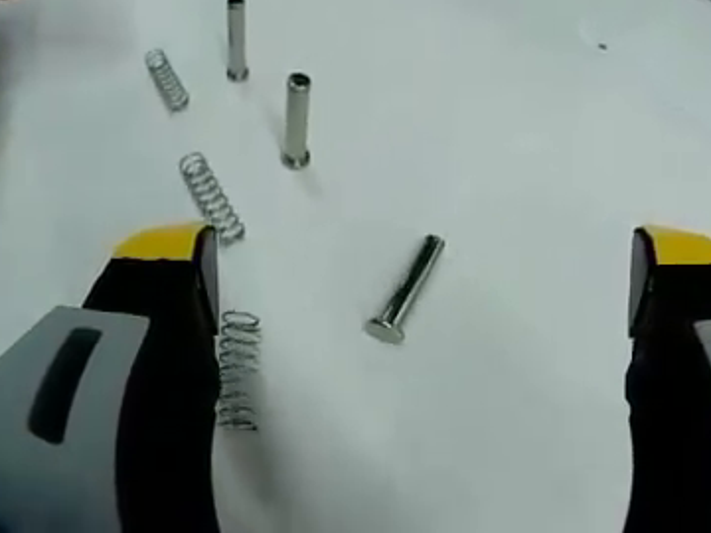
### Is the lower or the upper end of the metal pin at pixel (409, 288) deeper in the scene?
the upper end

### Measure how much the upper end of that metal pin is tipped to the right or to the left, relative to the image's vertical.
to the right by 30°

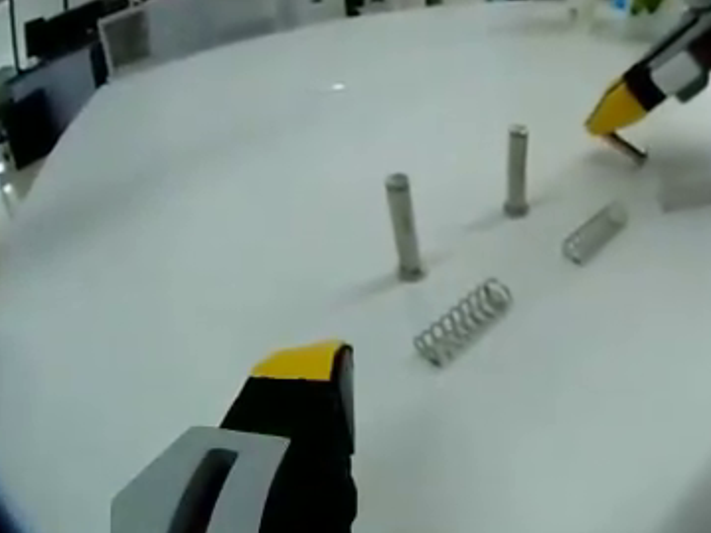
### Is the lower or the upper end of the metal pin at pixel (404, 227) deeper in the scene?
the lower end

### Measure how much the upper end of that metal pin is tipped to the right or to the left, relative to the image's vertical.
to the left by 9°

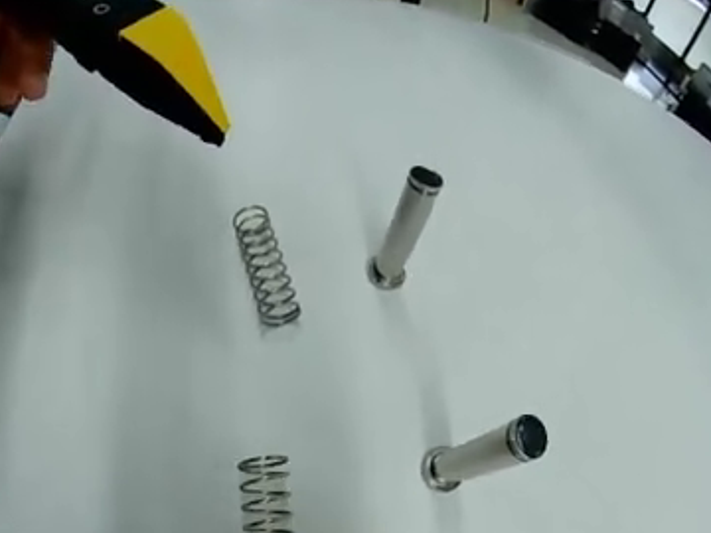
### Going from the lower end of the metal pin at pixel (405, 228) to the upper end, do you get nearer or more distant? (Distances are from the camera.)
nearer

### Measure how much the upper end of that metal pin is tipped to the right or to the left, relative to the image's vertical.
to the right by 23°

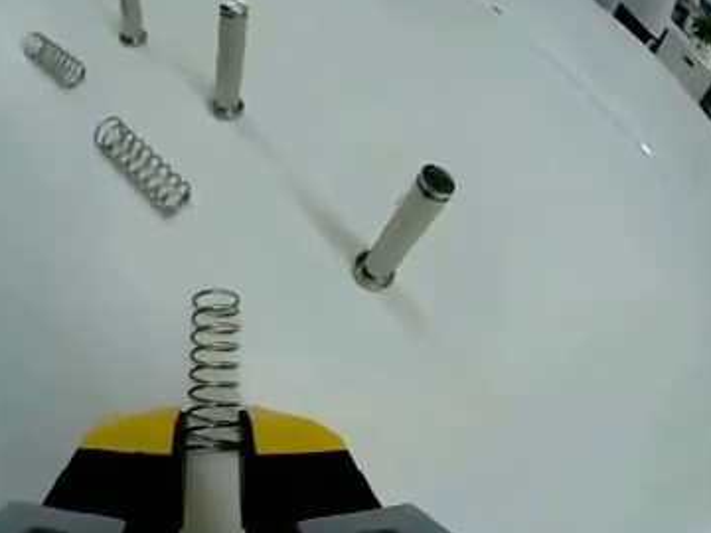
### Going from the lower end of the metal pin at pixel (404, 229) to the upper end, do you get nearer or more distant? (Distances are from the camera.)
nearer

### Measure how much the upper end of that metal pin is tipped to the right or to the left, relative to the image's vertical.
to the right by 35°

